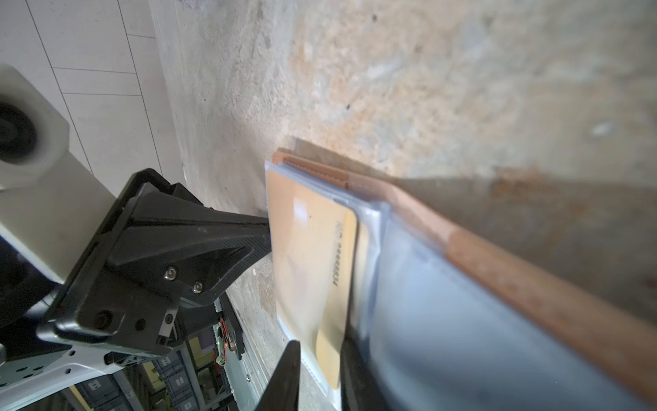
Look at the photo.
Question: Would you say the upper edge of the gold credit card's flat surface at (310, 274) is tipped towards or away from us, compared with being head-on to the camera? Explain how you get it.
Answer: Normal (right, down, forward): x=-0.76, y=0.15, z=-0.64
Result: Towards us

